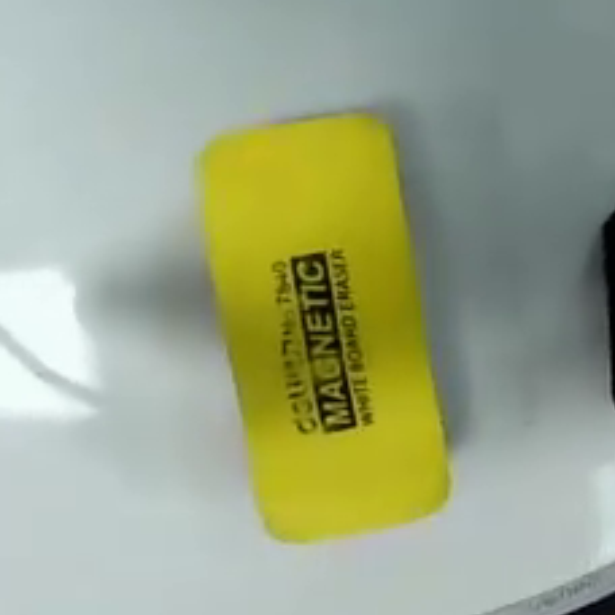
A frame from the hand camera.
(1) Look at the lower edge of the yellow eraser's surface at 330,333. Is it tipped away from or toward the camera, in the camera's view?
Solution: away
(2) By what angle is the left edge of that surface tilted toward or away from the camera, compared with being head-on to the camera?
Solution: 3 degrees toward
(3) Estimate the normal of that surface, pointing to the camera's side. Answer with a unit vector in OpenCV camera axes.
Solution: [0.01, 0.13, -0.99]
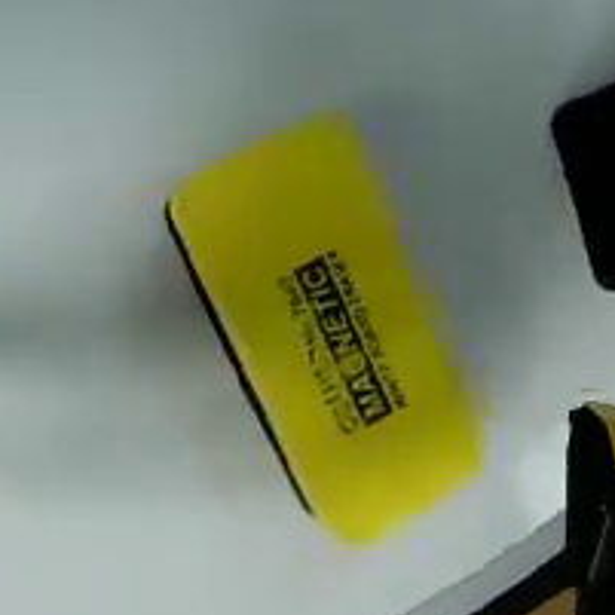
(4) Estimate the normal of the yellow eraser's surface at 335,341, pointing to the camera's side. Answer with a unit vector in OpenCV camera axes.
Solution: [0.30, 0.03, -0.95]
